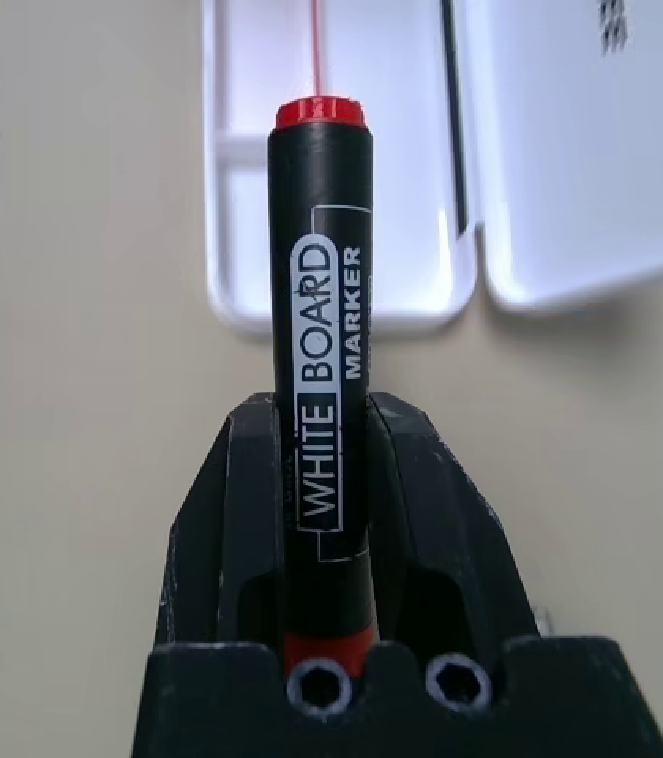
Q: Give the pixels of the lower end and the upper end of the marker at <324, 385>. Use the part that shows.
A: <334, 676> and <312, 97>
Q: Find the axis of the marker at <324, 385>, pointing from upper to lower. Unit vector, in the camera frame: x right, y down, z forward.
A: [0.03, 0.99, 0.11]
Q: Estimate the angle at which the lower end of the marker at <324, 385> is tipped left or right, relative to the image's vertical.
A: 2 deg right.
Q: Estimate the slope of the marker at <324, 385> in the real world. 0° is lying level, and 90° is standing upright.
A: 13 deg.
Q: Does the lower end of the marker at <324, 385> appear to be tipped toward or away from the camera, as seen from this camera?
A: Away.
